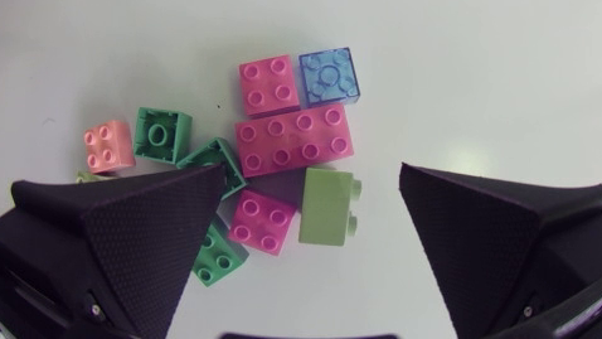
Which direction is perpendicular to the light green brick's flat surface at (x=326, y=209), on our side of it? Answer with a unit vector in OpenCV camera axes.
(-0.04, 0.03, -1.00)

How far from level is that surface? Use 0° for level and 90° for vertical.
1°

